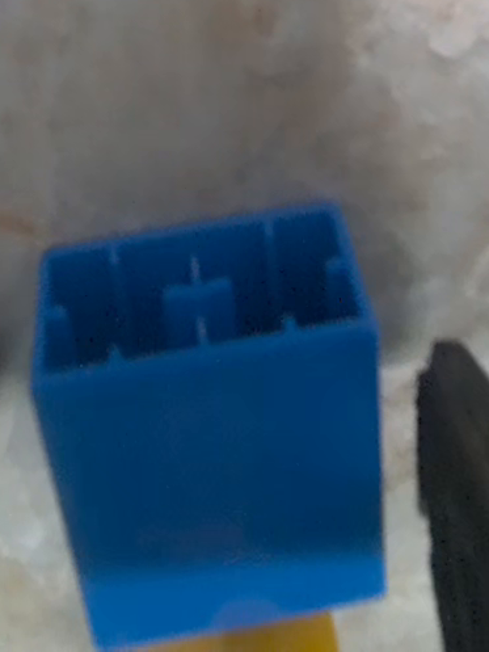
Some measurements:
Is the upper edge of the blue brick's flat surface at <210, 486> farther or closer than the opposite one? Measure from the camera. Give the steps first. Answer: Normal (right, down, forward): [0.14, 0.72, -0.68]
Result: Closer.
